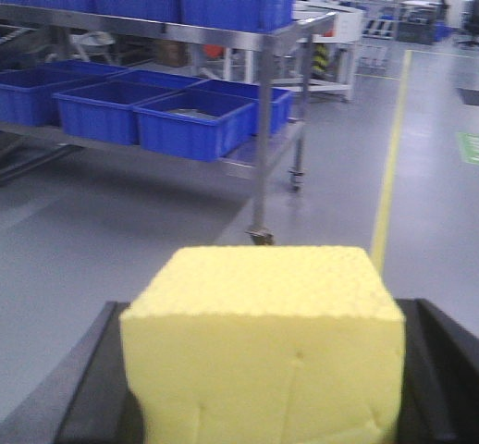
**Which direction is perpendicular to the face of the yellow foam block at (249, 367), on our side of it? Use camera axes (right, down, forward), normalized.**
(-0.10, 0.28, -0.95)

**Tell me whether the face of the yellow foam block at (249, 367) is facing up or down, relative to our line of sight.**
down

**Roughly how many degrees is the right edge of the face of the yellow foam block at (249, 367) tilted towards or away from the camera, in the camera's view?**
5 degrees towards the camera

